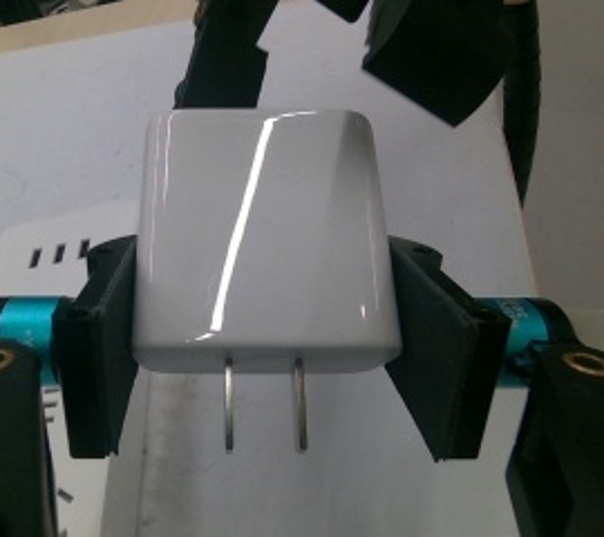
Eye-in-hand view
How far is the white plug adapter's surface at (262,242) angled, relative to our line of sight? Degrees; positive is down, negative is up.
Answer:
-28
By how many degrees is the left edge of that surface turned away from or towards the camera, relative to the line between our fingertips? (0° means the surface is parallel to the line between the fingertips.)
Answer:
3° away
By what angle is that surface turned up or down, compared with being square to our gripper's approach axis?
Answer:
43° up
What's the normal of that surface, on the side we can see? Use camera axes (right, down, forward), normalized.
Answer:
x=0.10, y=-0.43, z=-0.90
